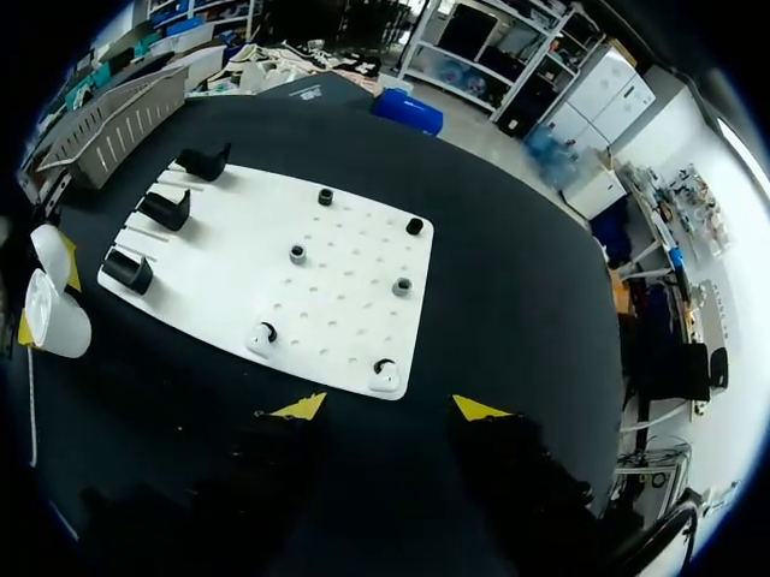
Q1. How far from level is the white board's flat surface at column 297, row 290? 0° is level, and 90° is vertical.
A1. 1 deg.

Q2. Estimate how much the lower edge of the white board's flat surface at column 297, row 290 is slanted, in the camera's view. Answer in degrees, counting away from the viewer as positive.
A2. -22

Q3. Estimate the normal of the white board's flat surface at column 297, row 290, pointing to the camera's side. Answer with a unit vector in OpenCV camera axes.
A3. [0.26, -0.38, -0.89]

